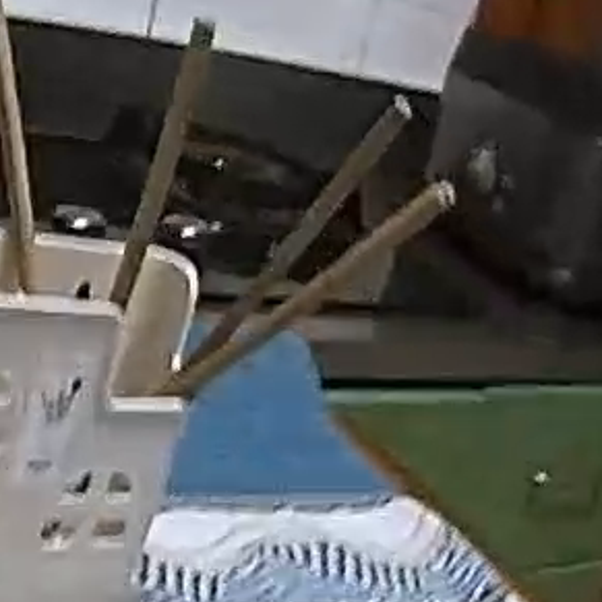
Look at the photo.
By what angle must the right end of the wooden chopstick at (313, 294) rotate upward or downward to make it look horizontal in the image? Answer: turn it down by 37 degrees
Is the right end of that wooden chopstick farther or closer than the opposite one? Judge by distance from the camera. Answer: closer
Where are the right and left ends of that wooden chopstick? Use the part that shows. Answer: (451, 187) and (170, 396)
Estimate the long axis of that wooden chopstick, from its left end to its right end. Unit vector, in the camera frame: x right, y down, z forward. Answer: [0.78, -0.55, -0.31]
